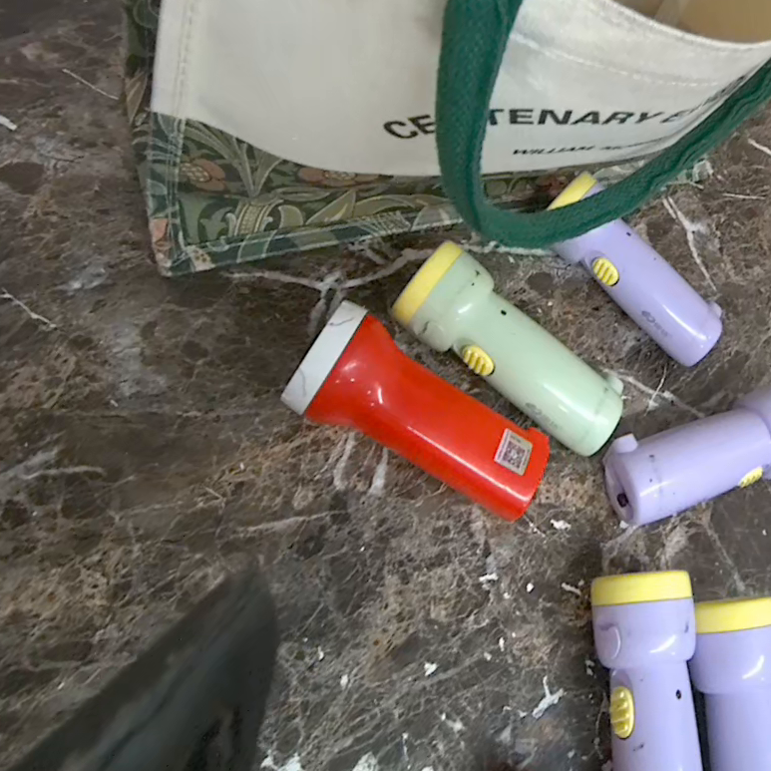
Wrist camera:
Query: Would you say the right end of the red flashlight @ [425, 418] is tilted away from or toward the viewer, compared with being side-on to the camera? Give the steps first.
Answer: Ends: right [537, 489]; left [310, 345]
Axis, left to right (right, down, forward): [0.84, 0.53, 0.10]
Result: Away
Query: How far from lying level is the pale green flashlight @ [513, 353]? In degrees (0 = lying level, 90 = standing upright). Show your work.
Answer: Ends: right [609, 437]; left [418, 270]
Axis, left to right (right, down, forward): [0.77, 0.63, 0.03]
Up: [0.16, -0.31, -0.94]
Result: 6 deg
